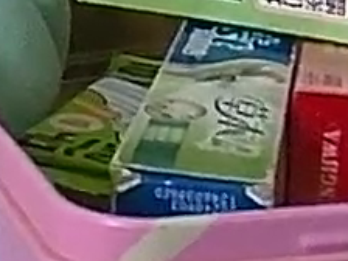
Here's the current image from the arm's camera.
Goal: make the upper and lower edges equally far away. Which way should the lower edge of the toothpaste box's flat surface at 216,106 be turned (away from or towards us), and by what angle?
turn it 70° away from us
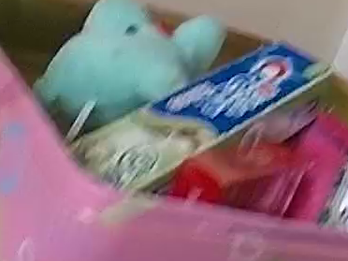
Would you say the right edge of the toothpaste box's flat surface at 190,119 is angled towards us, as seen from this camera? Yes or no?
no
